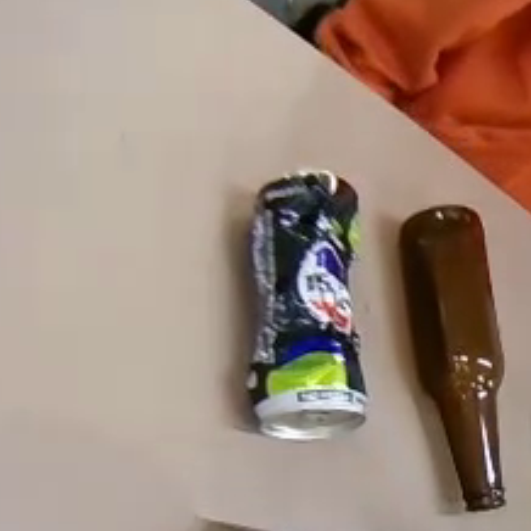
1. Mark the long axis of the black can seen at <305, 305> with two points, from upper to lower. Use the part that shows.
<308, 171> and <308, 439>
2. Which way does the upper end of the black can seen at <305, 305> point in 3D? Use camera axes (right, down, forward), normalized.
(0.00, -0.91, 0.41)
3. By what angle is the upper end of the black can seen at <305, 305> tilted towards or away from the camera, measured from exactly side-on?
Away by 22°
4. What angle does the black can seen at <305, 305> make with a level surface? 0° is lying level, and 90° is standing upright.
2°
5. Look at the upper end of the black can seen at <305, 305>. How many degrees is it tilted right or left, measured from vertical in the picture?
0°
